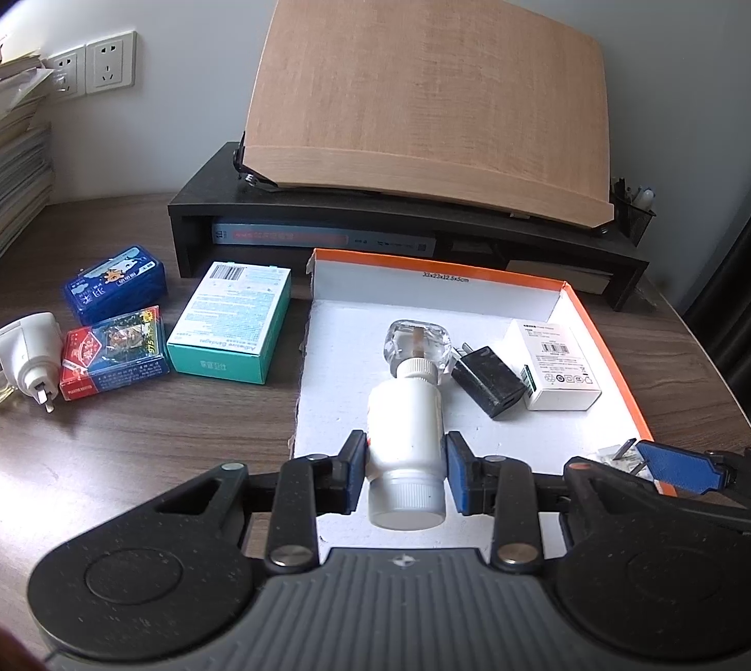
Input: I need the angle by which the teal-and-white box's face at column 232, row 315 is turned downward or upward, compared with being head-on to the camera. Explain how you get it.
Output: Normal (right, down, forward): [0.13, -0.71, -0.69]
Result: Up by 49 degrees.
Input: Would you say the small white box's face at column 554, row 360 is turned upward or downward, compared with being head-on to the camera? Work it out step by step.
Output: Normal (right, down, forward): [0.12, -0.72, -0.69]
Result: Up.
